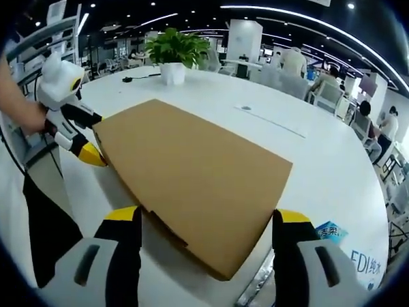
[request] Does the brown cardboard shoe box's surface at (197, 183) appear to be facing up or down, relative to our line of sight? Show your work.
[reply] Normal (right, down, forward): (0.05, -0.74, -0.67)
Result: up
